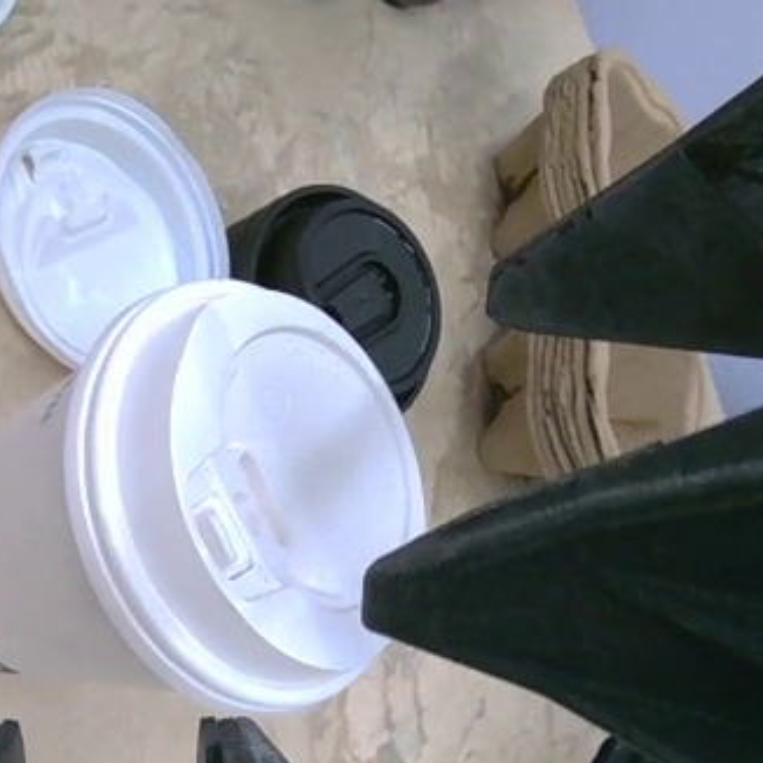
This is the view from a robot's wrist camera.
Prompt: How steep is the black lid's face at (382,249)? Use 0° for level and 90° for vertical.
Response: 5 degrees

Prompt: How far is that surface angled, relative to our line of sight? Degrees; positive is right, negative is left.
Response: 49

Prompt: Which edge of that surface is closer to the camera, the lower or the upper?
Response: the lower edge

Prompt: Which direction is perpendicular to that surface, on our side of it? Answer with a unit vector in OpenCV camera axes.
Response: (0.72, -0.22, -0.66)

